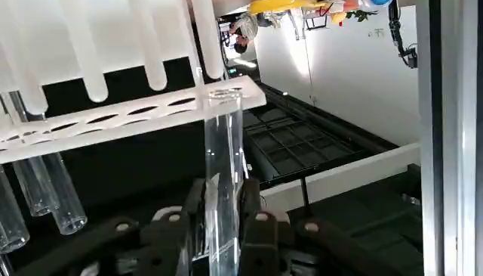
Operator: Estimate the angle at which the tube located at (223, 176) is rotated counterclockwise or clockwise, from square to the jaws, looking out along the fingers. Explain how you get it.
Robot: Ends: upper (223, 89); lower (223, 275)
Axis, lower to upper (right, down, forward): [0.00, -0.98, -0.18]
Fingers: [0.02, -0.26, 0.97]
Result: 0°.
